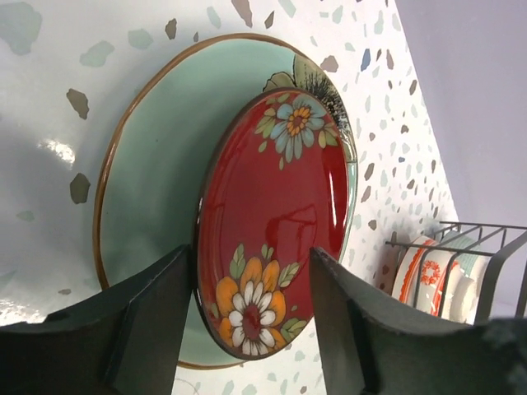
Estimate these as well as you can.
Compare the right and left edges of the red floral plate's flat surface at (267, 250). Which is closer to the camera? the left edge
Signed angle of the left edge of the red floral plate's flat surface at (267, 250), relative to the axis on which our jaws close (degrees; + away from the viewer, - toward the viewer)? -47
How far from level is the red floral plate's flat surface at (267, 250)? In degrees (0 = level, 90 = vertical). 10°
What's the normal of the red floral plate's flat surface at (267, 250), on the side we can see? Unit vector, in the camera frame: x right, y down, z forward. (0.73, 0.00, -0.68)
